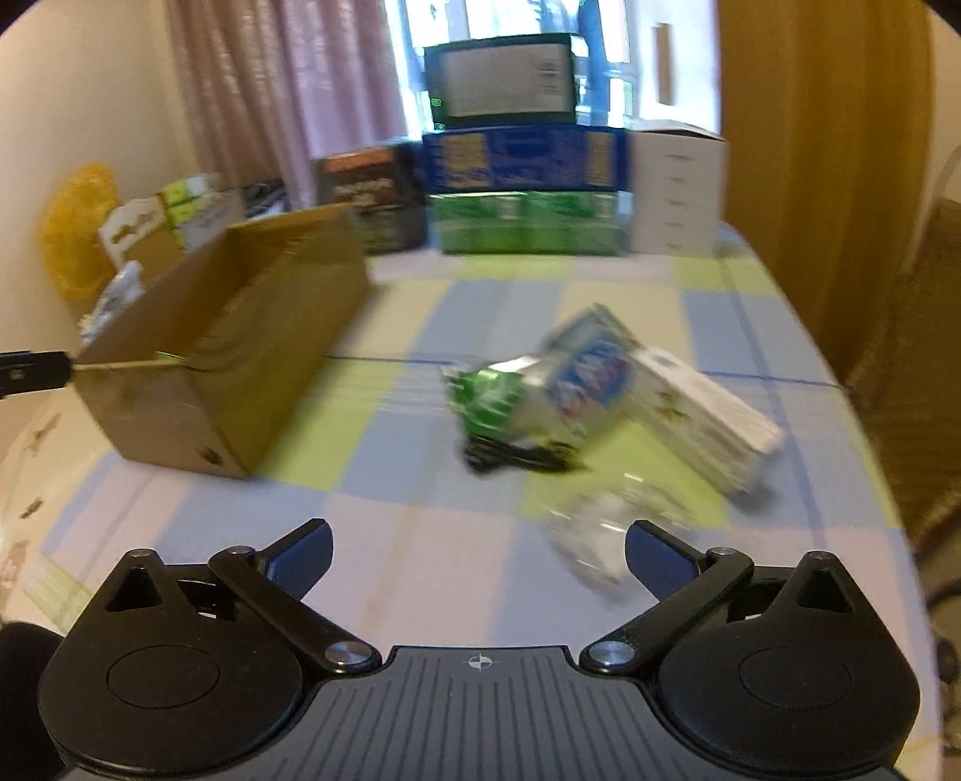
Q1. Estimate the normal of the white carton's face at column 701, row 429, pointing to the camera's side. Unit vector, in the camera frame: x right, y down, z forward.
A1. x=-0.87, y=0.39, z=-0.30

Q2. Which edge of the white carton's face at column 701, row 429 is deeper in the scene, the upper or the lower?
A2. The lower edge.

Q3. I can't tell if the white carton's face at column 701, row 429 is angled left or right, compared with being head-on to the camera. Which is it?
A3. Left.

